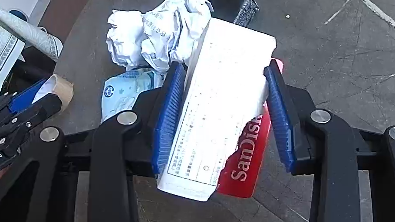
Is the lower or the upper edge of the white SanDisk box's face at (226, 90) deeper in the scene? The upper edge.
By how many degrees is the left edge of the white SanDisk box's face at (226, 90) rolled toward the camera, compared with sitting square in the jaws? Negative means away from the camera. 1
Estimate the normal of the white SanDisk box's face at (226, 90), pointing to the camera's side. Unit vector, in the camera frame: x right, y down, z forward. x=-0.07, y=-0.15, z=-0.99
